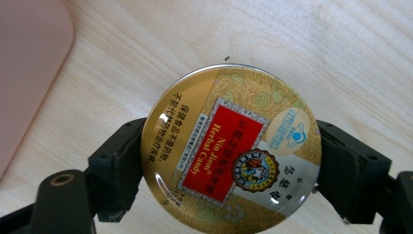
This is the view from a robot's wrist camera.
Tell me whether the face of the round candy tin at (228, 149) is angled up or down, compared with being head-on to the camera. Down
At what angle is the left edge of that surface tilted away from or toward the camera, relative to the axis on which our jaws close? Away by 3°
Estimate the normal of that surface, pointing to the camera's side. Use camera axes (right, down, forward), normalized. (-0.05, 0.18, -0.98)
